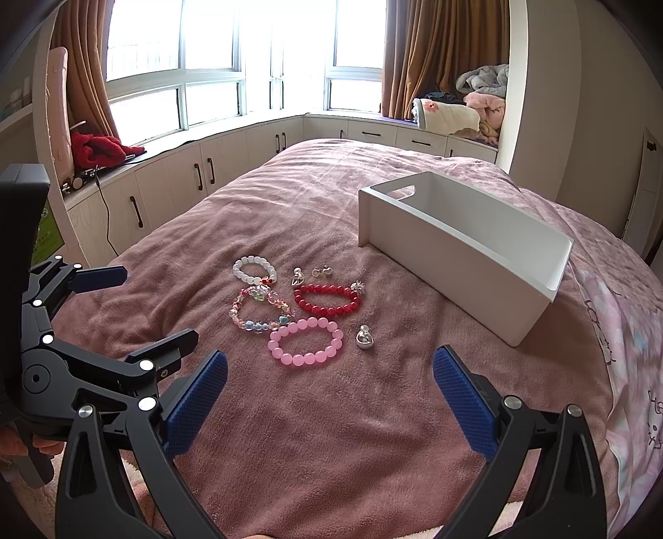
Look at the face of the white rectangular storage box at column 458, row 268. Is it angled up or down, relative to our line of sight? down
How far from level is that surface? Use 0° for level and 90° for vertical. 79 degrees
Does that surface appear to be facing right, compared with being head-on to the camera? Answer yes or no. no
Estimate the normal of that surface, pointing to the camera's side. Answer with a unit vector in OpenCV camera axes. x=-0.80, y=0.51, z=-0.32
